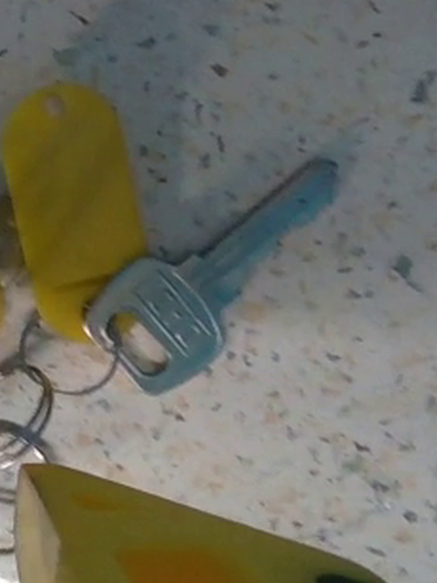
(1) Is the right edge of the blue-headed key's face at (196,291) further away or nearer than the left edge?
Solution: further away
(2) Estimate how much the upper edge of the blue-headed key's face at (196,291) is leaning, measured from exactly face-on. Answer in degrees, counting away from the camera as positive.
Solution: -13
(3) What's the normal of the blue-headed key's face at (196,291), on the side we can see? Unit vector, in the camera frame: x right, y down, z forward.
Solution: (0.28, 0.22, -0.93)
